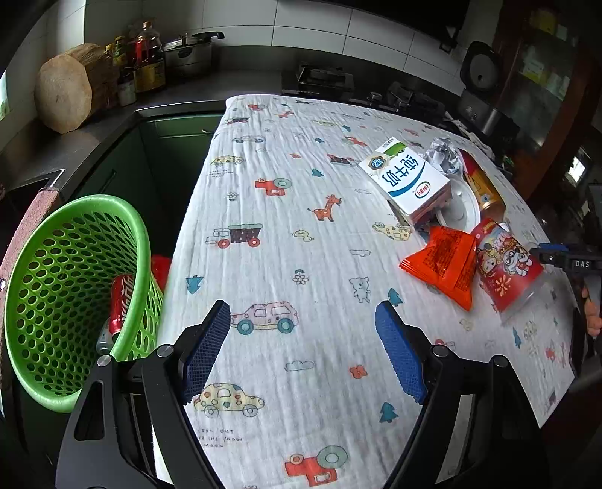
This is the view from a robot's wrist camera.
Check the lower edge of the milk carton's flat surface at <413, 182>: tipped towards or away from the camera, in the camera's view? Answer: towards
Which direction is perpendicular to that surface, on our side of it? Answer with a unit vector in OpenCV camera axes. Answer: (-0.60, -0.36, -0.72)
